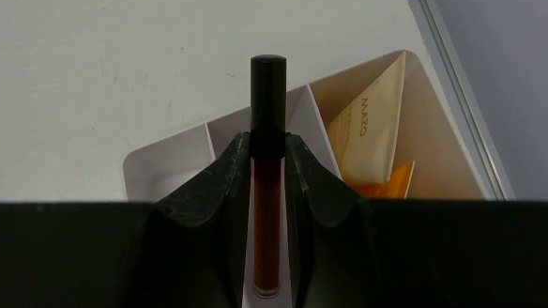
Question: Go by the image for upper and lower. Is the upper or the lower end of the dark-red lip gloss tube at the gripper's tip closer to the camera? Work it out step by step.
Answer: Ends: upper (271, 55); lower (264, 298)
Axis, lower to upper (right, down, forward): (0.03, -0.96, -0.27)
Result: upper

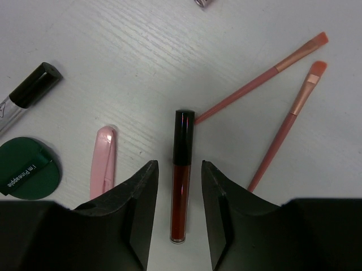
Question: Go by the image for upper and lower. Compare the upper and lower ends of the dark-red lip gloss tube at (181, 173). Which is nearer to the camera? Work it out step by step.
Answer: Ends: lower (177, 243); upper (185, 110)
Axis, upper to lower (right, down, forward): (-0.06, 0.96, 0.27)
Result: upper

